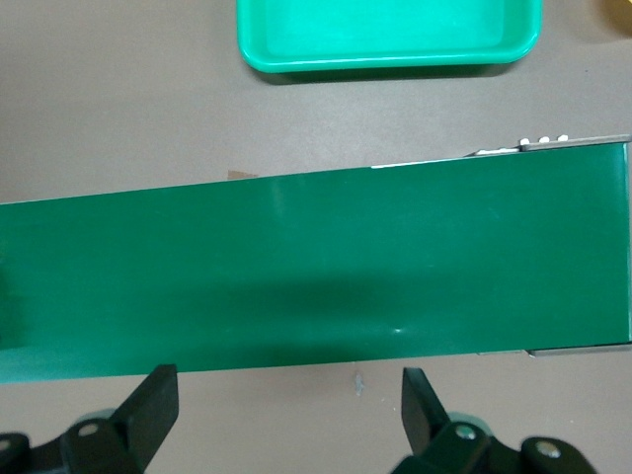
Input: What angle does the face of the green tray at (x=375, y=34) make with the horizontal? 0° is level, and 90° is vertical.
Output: 1°
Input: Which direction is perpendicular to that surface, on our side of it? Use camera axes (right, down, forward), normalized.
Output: [-0.07, 0.07, -1.00]
